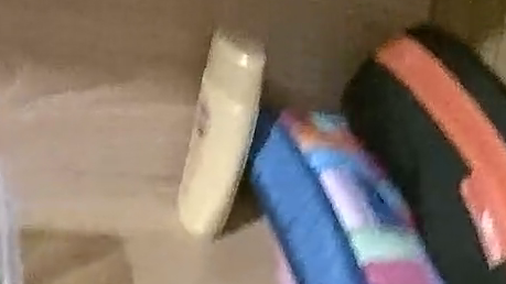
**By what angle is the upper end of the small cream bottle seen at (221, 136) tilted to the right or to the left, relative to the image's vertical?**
13 degrees right

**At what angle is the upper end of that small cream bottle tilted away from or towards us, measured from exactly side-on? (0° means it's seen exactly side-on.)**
28 degrees towards

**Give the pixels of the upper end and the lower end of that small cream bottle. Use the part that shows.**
(239, 35) and (195, 235)

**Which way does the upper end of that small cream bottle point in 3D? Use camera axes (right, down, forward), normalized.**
x=0.27, y=-0.85, z=-0.45

